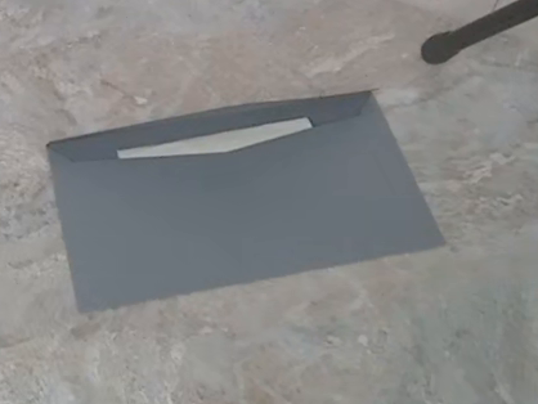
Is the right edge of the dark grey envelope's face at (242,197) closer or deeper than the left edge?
deeper

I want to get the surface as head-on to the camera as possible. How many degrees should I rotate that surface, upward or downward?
turn it downward by 33°

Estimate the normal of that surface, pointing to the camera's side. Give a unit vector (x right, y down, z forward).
[0.17, -0.54, -0.82]

